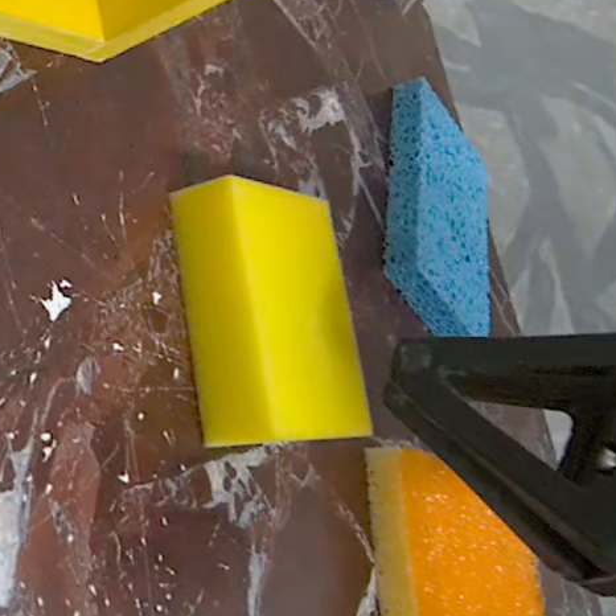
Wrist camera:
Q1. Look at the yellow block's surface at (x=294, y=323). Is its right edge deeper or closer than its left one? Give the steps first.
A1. Normal (right, down, forward): (0.87, -0.19, -0.45)
Result: Deeper.

